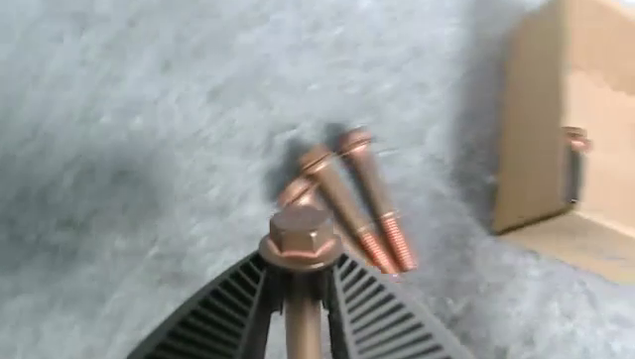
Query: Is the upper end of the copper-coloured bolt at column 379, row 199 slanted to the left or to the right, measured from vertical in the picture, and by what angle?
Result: 23° left
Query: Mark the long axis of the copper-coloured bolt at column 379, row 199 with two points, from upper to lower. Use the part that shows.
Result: column 350, row 131 and column 409, row 270
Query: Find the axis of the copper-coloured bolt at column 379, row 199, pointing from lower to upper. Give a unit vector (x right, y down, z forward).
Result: [-0.37, -0.91, 0.16]
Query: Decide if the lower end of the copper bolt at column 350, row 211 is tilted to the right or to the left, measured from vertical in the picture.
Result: Right
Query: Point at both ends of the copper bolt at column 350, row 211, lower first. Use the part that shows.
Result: column 392, row 275 and column 309, row 149
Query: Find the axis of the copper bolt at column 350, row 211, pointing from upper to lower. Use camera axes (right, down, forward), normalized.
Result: [0.55, 0.83, -0.01]
